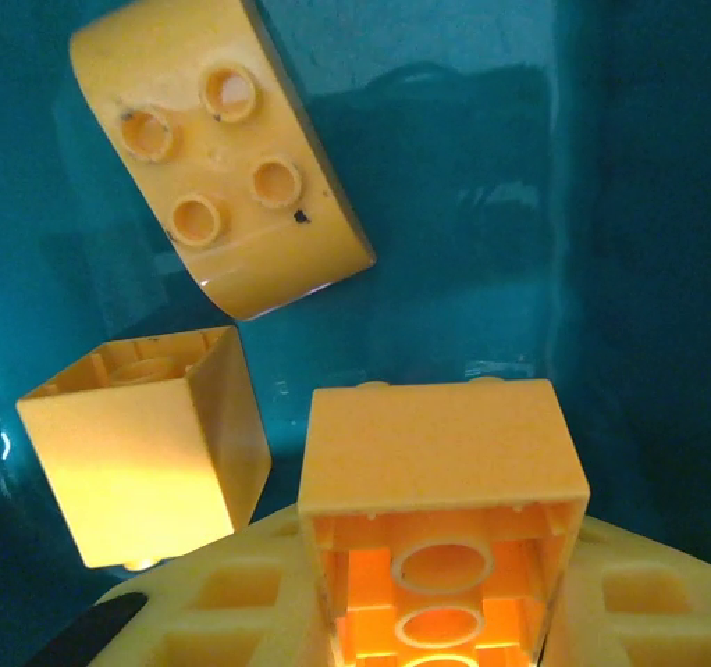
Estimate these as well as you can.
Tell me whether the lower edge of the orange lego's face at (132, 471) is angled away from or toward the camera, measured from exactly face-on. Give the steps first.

Normal (right, down, forward): (-0.08, 0.32, -0.94)
Result: away

